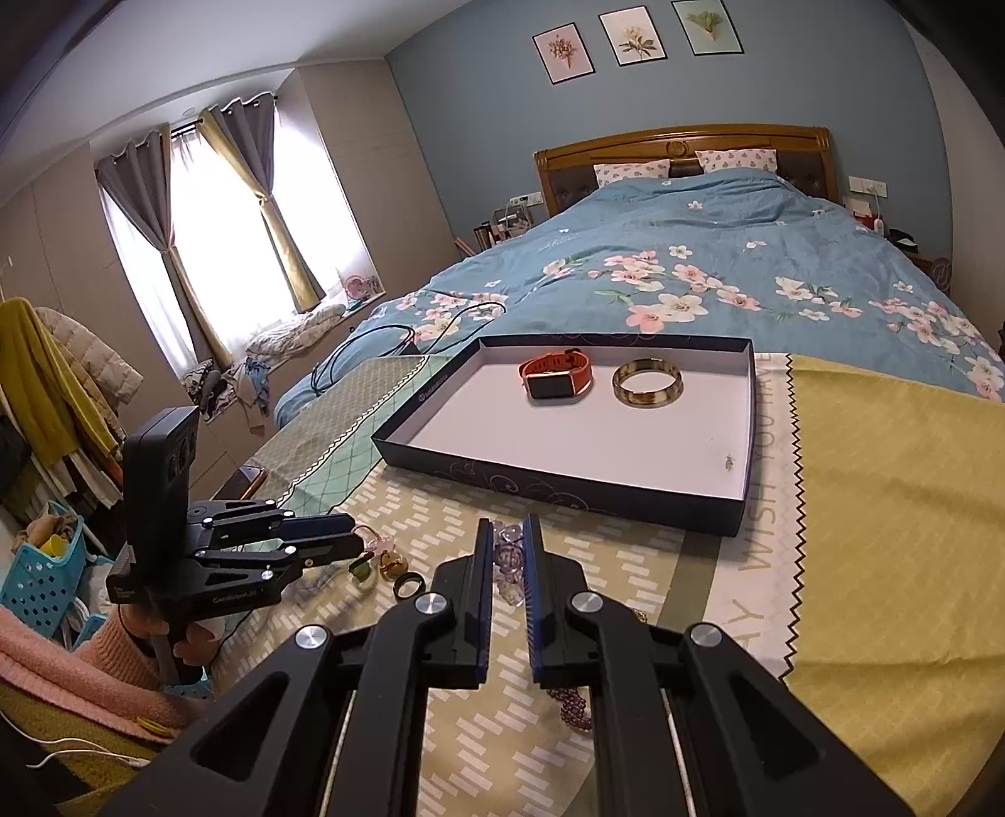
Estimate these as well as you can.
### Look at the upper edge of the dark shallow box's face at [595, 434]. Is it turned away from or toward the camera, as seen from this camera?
away

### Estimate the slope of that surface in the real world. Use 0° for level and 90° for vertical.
0 degrees

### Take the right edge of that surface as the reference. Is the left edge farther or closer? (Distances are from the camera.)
farther

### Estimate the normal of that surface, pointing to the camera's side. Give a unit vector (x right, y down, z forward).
[-0.30, -0.79, -0.53]

